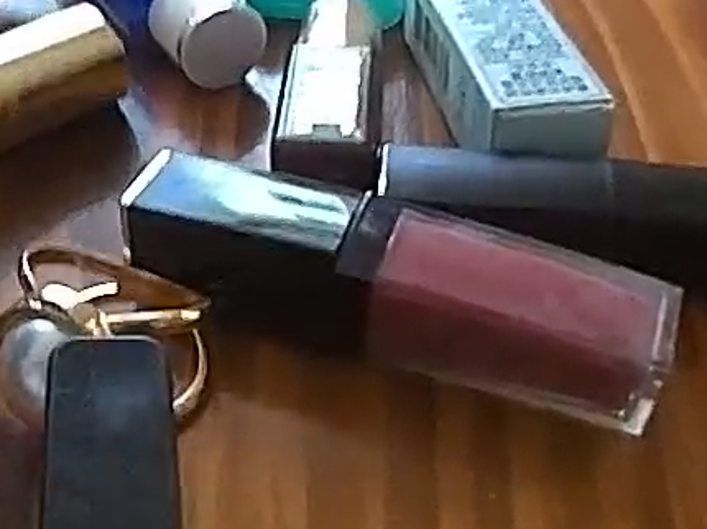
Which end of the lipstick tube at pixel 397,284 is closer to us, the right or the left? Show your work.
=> Ends: right 668,372; left 121,205
Axis, left to right (right, down, forward): (0.94, 0.27, -0.18)
Result: right
